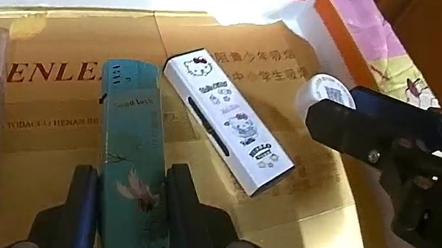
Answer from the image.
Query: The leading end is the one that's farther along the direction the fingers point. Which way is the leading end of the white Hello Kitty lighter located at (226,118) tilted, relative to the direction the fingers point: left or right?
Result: left
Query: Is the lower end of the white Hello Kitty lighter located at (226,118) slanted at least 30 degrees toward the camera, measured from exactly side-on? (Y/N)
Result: N
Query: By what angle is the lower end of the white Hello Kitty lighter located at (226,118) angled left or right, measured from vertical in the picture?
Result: right by 37 degrees
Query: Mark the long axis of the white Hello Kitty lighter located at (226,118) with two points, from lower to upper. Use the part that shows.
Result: (275,185) and (176,52)
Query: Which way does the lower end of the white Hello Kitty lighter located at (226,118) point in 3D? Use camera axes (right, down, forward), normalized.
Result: (0.58, 0.77, -0.26)
